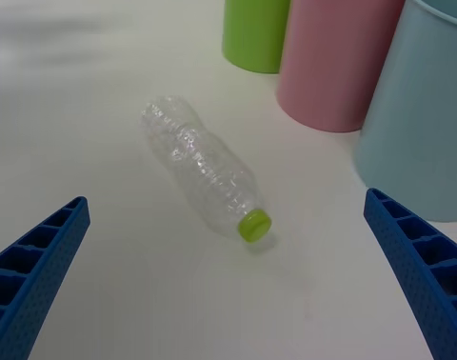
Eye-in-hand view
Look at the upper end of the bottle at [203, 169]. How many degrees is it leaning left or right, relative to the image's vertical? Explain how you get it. Ends: upper [148, 103]; lower [260, 238]
Result: 40 degrees left
